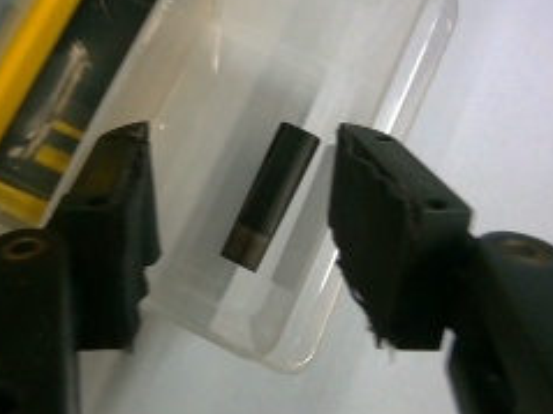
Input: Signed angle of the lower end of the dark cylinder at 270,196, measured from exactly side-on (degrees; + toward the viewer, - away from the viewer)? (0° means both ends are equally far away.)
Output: 6
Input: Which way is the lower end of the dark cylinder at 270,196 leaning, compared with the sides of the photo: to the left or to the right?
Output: Left.
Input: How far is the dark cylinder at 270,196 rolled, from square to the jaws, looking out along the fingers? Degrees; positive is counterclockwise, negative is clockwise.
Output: -29
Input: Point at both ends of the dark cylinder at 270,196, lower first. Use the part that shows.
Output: 237,263 and 303,129
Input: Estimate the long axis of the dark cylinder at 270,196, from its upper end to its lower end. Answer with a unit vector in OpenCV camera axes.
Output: (-0.44, 0.89, -0.09)
